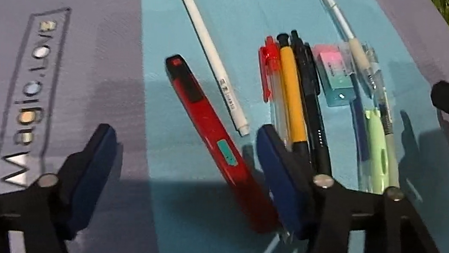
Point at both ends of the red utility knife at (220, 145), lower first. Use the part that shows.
(271, 231) and (170, 56)
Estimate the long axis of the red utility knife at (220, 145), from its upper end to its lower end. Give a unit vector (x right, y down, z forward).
(0.50, 0.84, -0.21)
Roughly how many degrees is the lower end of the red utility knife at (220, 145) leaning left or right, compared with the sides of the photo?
Right by 30°
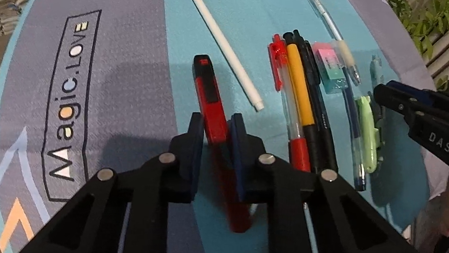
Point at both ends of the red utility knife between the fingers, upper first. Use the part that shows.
(200, 54) and (240, 232)
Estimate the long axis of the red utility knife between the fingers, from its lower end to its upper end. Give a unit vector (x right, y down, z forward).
(-0.22, -0.95, 0.20)
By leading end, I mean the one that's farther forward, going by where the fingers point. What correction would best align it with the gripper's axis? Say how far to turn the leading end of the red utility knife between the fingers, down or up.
Turn it down by 46°
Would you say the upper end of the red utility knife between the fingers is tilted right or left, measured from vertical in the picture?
Left
